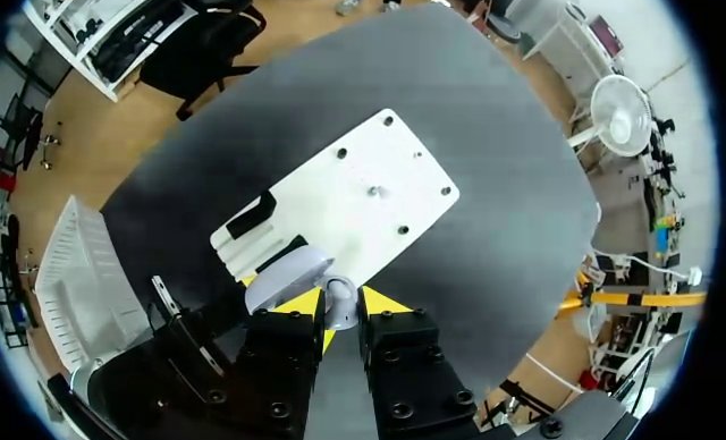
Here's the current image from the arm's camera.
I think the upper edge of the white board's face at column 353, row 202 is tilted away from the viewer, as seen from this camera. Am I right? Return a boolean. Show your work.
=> Normal (right, down, forward): (0.16, -0.10, -0.98)
Result: true
